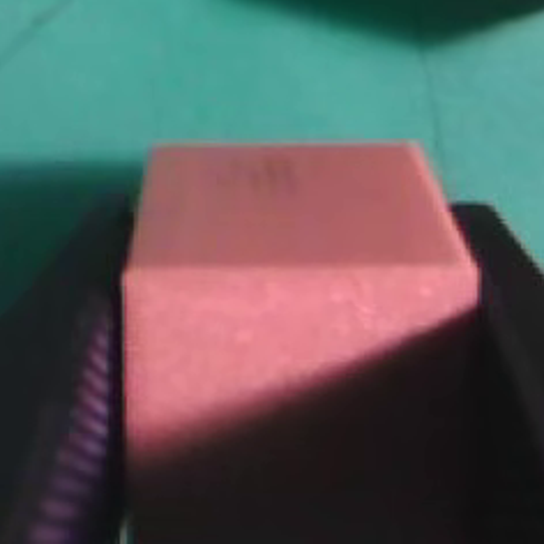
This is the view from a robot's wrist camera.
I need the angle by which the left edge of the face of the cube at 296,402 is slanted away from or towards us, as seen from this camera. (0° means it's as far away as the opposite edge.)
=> towards by 3 degrees
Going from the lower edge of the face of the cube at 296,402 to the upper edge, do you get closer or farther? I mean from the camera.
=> closer
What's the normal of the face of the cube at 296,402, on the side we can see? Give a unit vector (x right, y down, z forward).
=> x=0.02, y=0.45, z=-0.89
